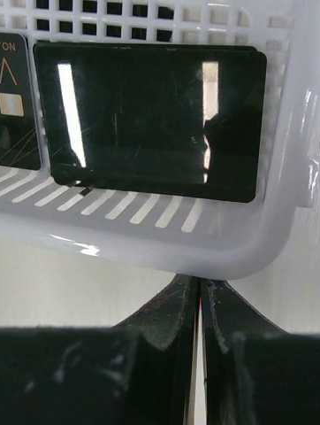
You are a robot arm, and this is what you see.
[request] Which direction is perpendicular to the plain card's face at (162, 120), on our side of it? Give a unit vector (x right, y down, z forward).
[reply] [-0.31, 0.36, -0.88]
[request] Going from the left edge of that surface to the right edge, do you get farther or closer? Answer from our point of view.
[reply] closer
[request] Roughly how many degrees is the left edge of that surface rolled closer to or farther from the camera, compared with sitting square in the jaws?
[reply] farther by 11 degrees
